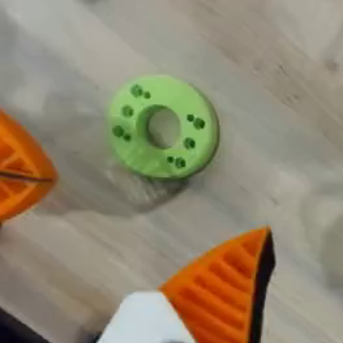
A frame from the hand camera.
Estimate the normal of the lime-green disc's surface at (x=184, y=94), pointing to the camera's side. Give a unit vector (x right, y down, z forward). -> [-0.38, 0.03, -0.92]
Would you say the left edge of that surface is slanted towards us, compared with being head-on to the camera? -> no
